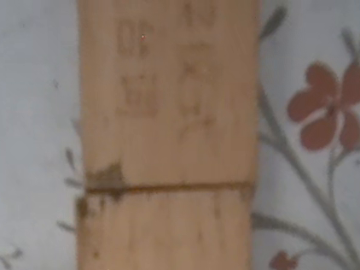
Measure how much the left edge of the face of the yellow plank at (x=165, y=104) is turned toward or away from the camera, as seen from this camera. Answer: 0°.
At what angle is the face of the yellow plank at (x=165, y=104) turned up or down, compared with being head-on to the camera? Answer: Up by 29°.
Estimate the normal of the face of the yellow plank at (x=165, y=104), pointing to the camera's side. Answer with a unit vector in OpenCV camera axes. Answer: [0.02, -0.45, -0.89]
